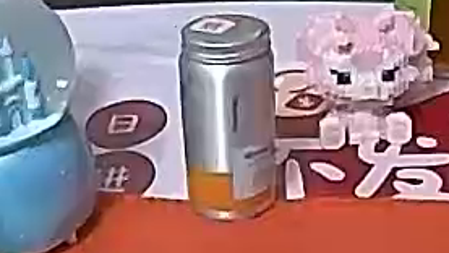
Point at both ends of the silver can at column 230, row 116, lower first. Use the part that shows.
column 236, row 218 and column 224, row 13
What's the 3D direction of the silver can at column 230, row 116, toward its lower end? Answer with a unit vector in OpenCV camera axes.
x=0.06, y=0.91, z=0.40
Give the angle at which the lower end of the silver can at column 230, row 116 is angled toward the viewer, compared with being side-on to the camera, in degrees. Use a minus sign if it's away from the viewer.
-23
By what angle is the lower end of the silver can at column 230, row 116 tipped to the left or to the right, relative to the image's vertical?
To the right by 3°.
